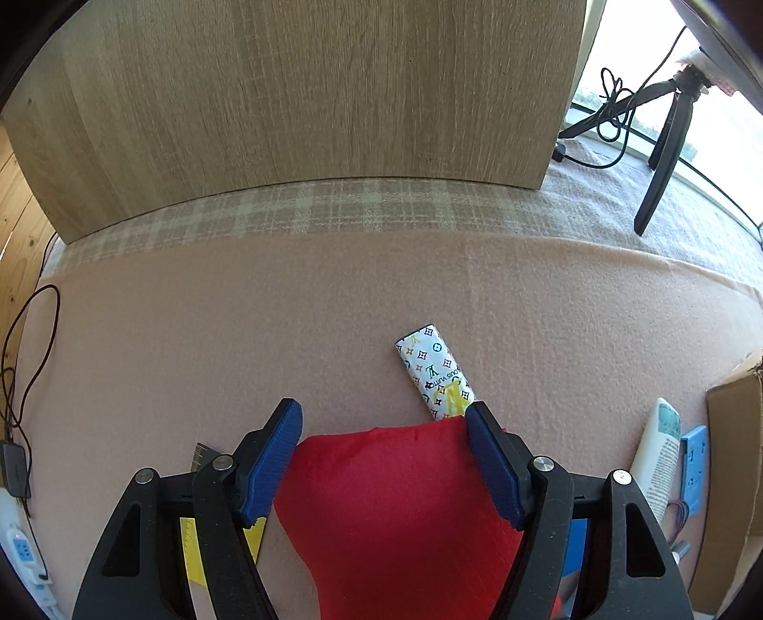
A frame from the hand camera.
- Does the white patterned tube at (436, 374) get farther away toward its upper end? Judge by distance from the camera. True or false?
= true
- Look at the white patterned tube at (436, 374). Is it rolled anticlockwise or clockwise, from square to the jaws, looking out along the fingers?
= anticlockwise
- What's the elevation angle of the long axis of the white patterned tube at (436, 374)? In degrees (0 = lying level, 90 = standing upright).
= 2 degrees
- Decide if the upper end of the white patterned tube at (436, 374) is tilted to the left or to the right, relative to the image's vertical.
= left
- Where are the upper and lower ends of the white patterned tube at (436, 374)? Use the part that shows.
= (413, 331) and (459, 417)
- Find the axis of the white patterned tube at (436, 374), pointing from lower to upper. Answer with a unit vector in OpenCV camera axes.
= [-0.43, -0.81, 0.41]
